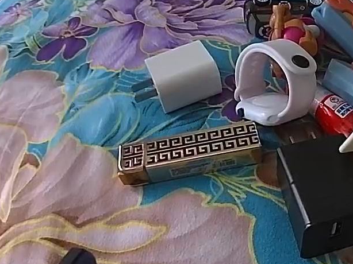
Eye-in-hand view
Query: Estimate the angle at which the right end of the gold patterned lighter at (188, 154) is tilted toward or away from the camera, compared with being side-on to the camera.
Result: 7 degrees toward the camera
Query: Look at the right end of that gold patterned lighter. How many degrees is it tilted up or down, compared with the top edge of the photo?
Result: 11 degrees up
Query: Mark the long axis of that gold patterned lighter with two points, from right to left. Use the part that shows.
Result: (260, 140) and (117, 169)
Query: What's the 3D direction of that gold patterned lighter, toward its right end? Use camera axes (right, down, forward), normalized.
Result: (0.97, -0.19, -0.13)
